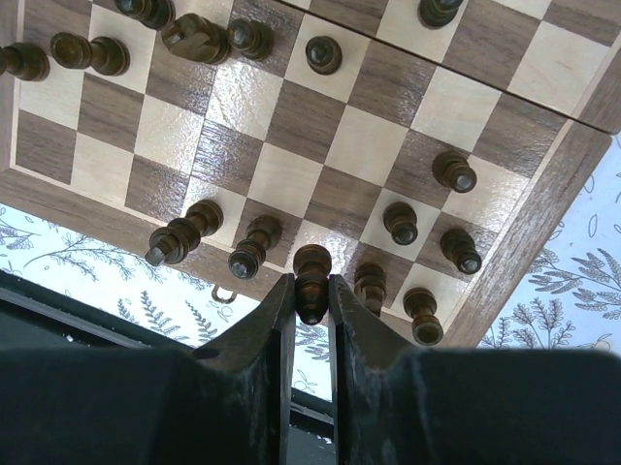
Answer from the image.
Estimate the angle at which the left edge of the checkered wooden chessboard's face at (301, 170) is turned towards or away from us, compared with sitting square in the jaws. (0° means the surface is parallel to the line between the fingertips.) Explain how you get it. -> Normal (right, down, forward): [-0.12, 0.34, -0.93]
Line between the fingertips: [1.00, -0.01, -0.01]
Result: 6 deg away
